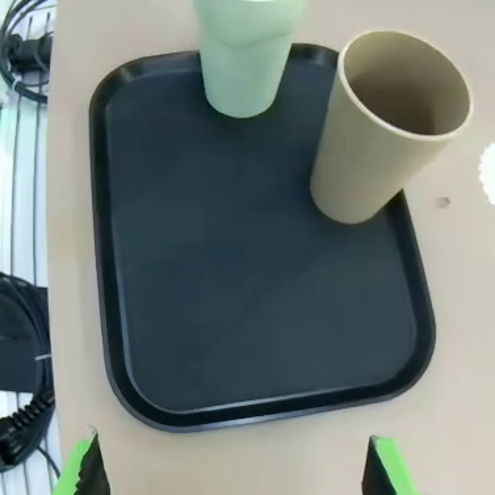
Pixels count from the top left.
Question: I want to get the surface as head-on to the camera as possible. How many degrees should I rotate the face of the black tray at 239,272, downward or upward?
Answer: Turn it 16 degrees down.

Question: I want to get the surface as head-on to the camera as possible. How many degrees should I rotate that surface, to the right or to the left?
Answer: Turn it 3 degrees left.

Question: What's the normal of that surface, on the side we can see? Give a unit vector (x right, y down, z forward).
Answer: (0.06, -0.33, -0.94)

